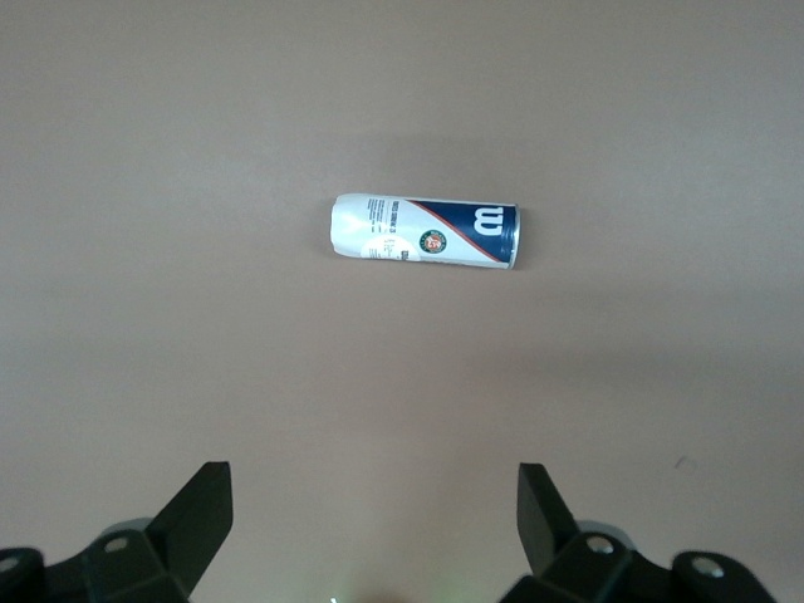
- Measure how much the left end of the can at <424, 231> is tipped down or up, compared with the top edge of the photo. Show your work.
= Ends: left <331, 225>; right <518, 238>
Result: 4° up
